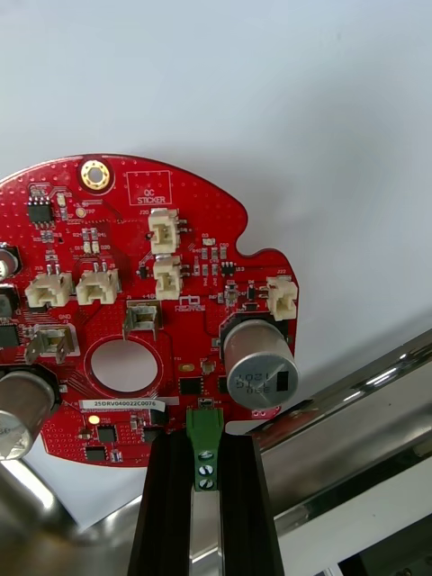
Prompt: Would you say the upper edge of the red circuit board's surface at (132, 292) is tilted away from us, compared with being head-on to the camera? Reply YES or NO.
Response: NO

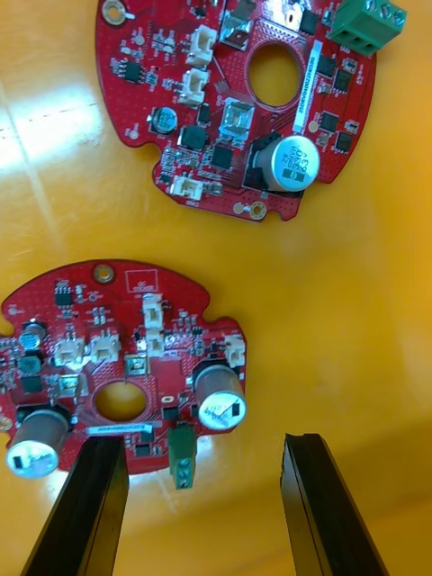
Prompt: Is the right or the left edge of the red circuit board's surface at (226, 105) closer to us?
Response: left

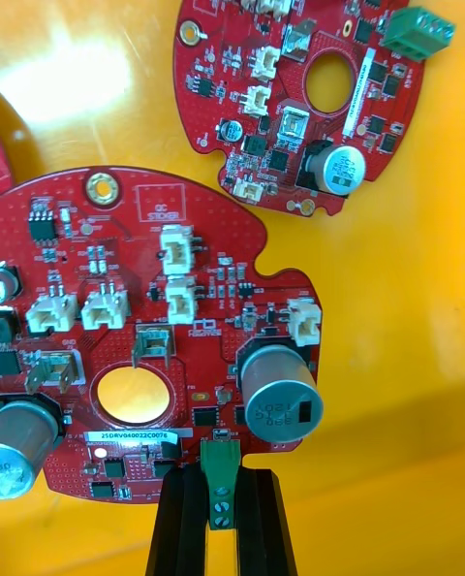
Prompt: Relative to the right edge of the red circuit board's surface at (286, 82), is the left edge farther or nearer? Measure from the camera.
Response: nearer

